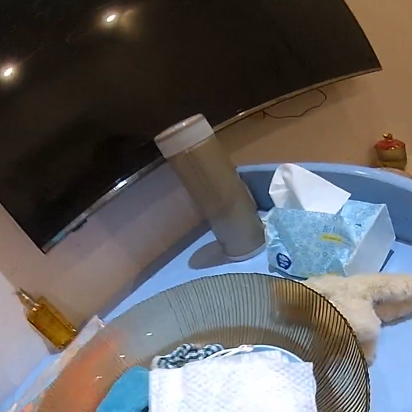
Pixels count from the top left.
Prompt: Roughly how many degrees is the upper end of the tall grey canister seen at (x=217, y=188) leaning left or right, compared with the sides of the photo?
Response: 30° left.

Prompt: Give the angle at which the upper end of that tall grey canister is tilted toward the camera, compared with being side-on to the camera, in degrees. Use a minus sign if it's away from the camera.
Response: 18

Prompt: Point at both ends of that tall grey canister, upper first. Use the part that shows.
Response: (x=177, y=123) and (x=253, y=256)

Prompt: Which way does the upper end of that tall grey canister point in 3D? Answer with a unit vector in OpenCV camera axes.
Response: x=-0.47, y=-0.82, z=-0.32

